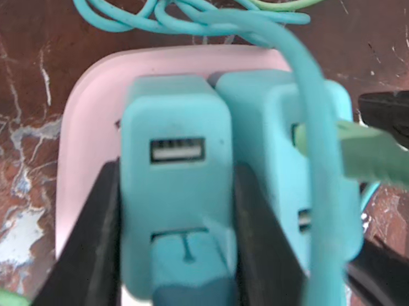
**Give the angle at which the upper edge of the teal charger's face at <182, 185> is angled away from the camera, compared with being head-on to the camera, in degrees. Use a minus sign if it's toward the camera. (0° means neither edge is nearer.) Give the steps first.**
Normal (right, down, forward): [0.16, 0.23, -0.96]
Result: -17

